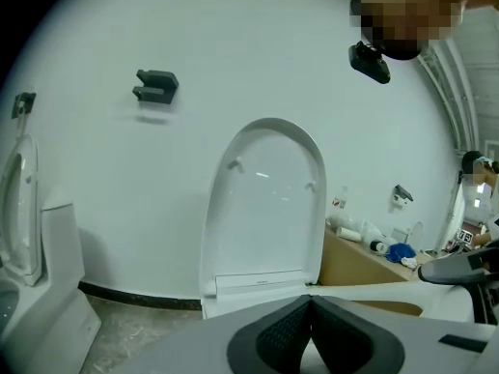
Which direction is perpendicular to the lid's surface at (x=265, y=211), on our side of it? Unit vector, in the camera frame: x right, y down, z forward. [0.22, -0.08, -0.97]
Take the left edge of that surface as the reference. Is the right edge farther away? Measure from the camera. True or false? true
